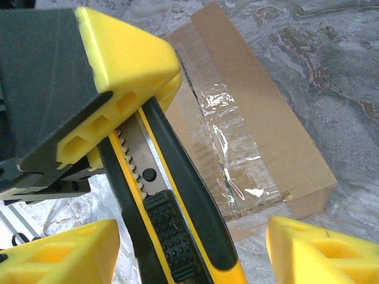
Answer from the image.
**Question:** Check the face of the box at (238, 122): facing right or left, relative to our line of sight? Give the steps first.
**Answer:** Normal (right, down, forward): (-0.42, -0.38, -0.83)
Result: left

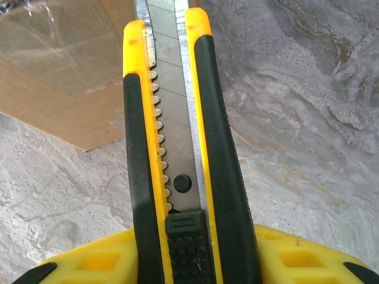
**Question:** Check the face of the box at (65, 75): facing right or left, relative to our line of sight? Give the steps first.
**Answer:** Normal (right, down, forward): (0.28, 0.93, -0.26)
Result: right

